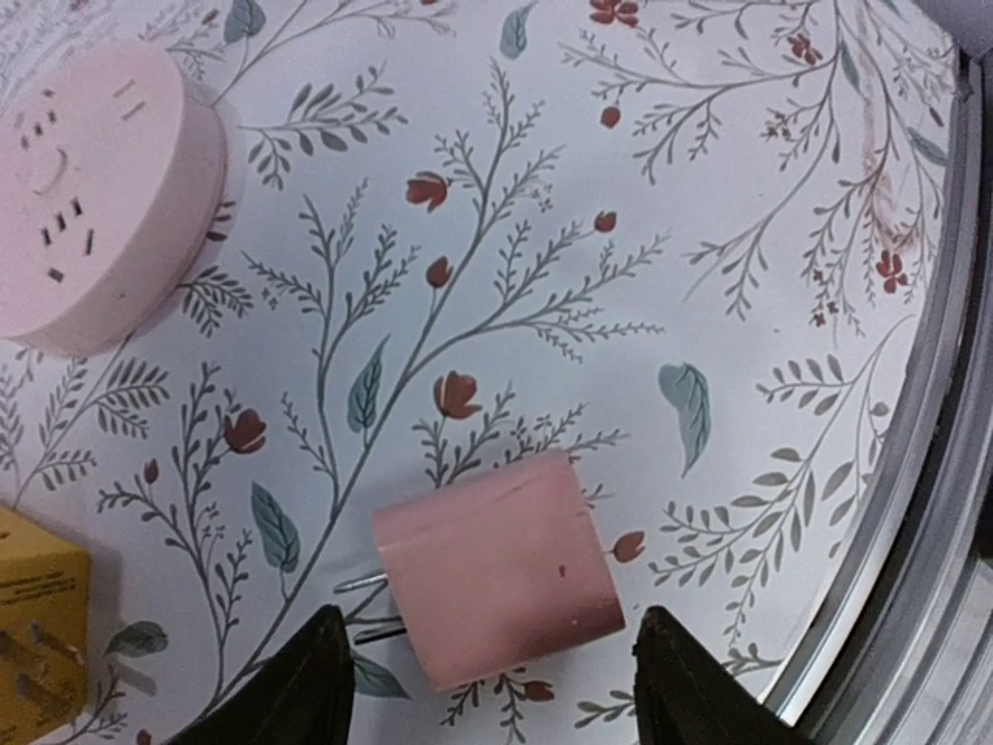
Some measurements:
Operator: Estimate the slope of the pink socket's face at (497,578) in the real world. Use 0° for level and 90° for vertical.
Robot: 4°
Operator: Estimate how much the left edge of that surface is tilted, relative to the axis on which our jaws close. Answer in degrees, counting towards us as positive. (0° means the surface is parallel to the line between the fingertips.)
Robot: -3
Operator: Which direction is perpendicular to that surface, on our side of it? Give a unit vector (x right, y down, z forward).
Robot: (-0.04, -0.15, -0.99)
